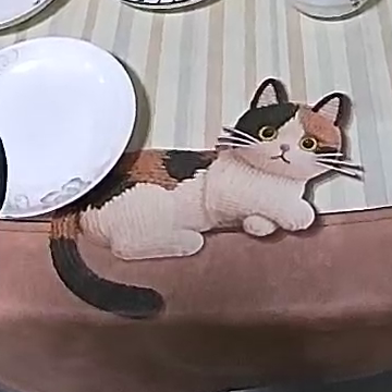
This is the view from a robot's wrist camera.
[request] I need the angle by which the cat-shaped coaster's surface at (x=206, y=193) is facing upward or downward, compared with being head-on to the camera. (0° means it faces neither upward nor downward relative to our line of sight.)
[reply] up by 29 degrees
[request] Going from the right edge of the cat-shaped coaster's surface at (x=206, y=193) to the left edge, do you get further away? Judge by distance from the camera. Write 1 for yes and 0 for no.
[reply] 1
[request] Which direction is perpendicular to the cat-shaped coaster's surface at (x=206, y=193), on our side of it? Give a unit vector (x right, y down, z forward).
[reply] [-0.17, -0.48, -0.86]
